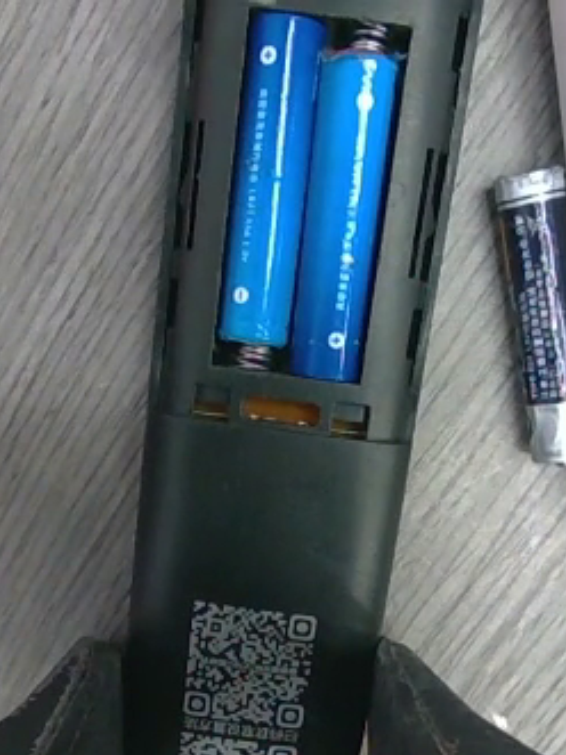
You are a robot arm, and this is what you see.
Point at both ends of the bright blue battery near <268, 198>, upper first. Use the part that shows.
<290, 14> and <248, 361>
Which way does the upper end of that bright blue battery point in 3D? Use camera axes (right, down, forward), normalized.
(0.13, -0.99, -0.01)
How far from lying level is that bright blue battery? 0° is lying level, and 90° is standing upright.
4°
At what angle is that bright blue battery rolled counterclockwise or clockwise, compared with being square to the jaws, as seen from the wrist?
Clockwise by 9°
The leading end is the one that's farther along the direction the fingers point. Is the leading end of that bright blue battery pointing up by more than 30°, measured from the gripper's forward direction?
Yes
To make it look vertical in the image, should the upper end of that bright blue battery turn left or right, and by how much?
Turn it left by 7°
